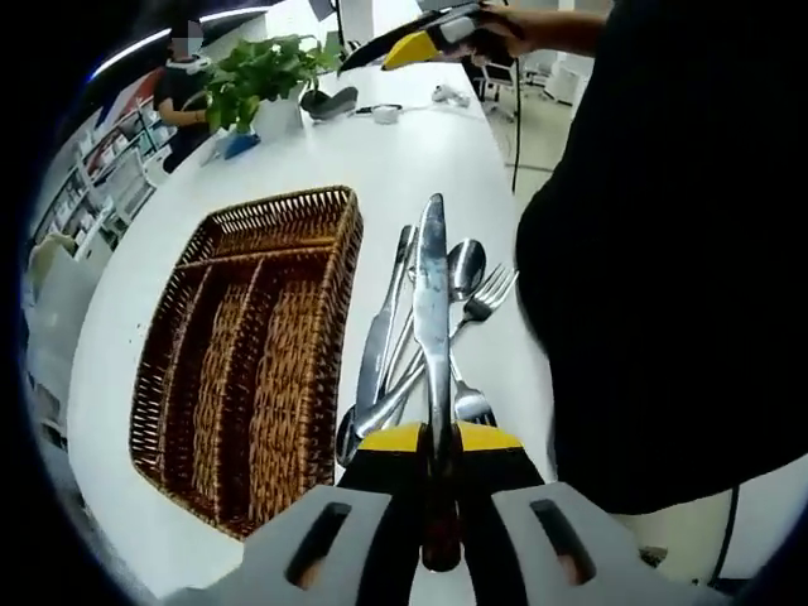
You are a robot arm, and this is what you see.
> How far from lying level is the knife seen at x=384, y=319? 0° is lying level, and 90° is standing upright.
0°.
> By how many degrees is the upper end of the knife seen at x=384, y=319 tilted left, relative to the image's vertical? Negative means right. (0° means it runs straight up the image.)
-15
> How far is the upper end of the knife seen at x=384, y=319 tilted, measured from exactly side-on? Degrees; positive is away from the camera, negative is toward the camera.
28
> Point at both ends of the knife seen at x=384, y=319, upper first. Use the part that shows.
x=412, y=226 and x=361, y=413
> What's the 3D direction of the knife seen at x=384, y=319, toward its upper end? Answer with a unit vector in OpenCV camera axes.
[0.21, -0.85, 0.48]
